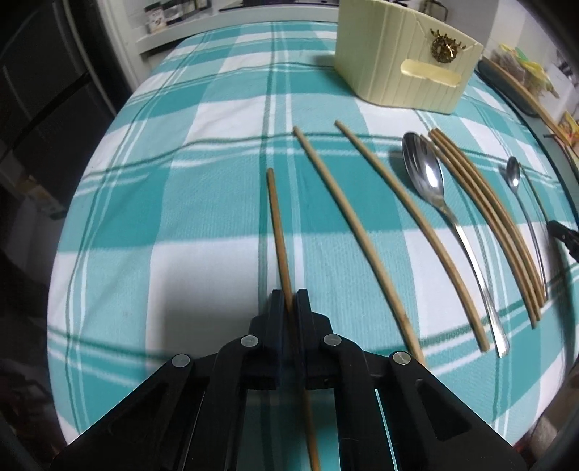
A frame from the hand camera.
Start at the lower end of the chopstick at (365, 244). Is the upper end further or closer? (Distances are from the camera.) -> Further.
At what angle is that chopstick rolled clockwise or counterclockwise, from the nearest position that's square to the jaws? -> 27° CCW.
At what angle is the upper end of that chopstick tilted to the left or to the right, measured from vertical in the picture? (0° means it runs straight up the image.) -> 28° left.
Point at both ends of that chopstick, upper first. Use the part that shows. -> (293, 127) and (421, 368)
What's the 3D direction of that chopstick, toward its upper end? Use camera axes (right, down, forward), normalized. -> x=-0.38, y=-0.85, z=0.38
